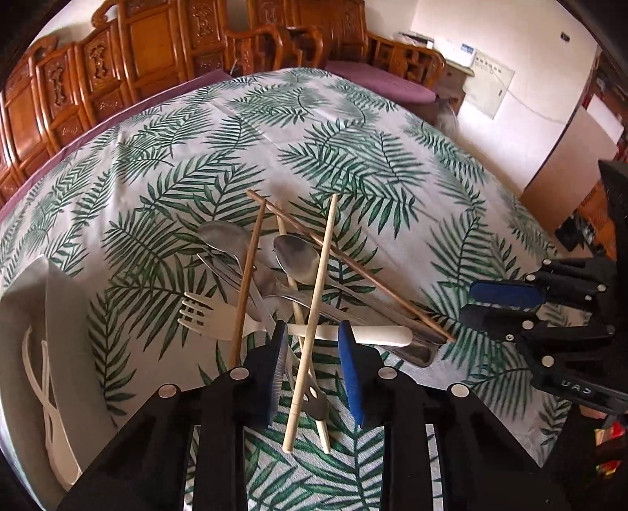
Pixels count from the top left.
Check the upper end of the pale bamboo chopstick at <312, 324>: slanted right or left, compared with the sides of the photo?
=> Right.
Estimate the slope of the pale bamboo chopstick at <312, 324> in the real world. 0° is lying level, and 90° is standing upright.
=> 3 degrees.
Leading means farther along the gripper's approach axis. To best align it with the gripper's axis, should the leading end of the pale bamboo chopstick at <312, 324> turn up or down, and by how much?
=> Turn it down by 41 degrees.
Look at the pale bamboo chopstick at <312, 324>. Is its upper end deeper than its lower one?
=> Yes.
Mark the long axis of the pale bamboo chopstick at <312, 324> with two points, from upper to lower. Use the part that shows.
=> <336, 194> and <286, 452>
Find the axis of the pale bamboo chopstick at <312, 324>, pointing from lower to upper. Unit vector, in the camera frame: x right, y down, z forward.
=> [0.17, -0.79, 0.59]
